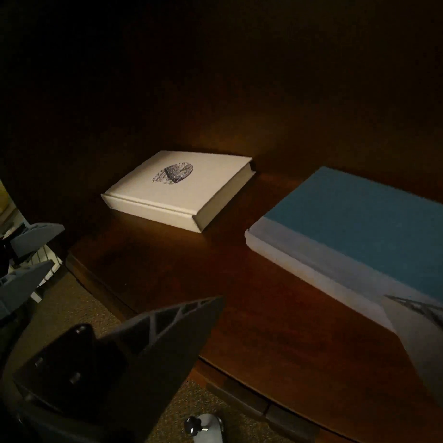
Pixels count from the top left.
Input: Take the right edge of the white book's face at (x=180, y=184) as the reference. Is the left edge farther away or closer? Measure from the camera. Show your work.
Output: Normal (right, down, forward): x=-0.32, y=-0.73, z=-0.61
Result: farther away
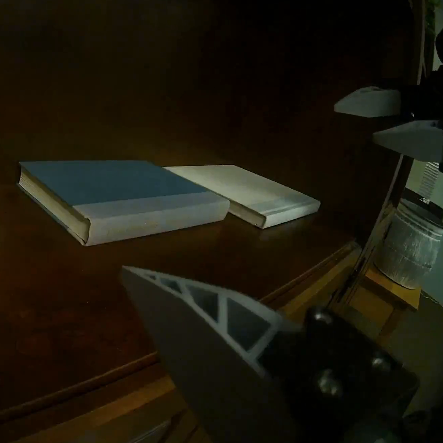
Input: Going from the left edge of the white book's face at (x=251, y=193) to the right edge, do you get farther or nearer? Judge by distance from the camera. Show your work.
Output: Normal (right, down, forward): x=0.33, y=-0.88, z=-0.33
Result: farther
